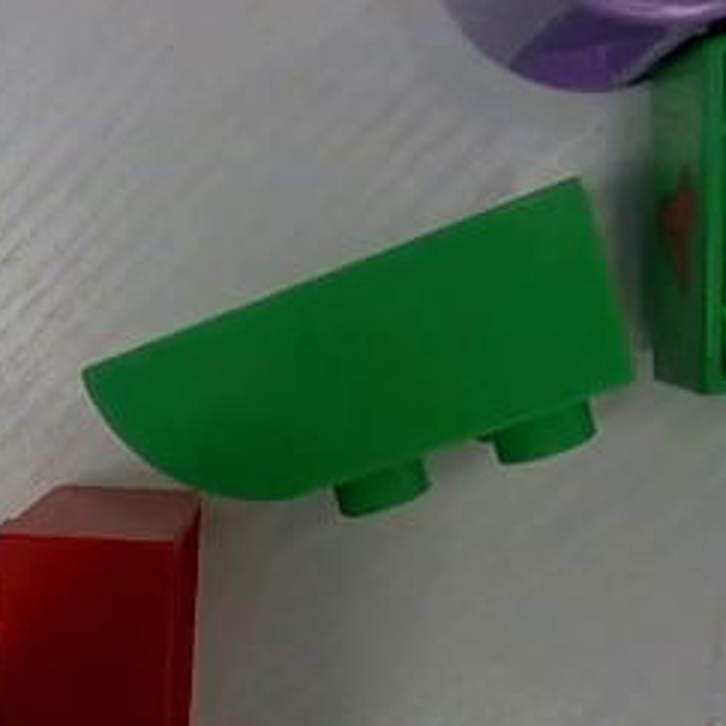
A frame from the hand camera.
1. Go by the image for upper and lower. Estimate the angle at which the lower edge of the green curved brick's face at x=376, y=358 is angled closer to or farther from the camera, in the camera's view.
farther by 4 degrees
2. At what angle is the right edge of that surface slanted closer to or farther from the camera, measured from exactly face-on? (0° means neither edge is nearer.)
farther by 3 degrees
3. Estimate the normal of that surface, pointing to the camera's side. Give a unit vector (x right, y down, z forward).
(0.05, 0.08, -1.00)
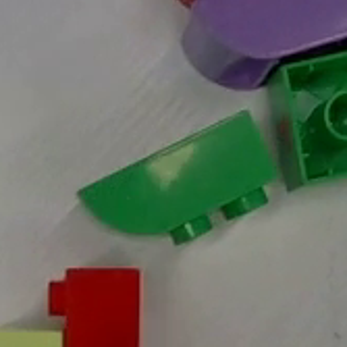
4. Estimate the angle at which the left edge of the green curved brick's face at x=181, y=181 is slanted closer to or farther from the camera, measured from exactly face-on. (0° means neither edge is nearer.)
closer by 7 degrees
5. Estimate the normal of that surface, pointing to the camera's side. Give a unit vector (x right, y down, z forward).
(0.12, -0.08, -0.99)
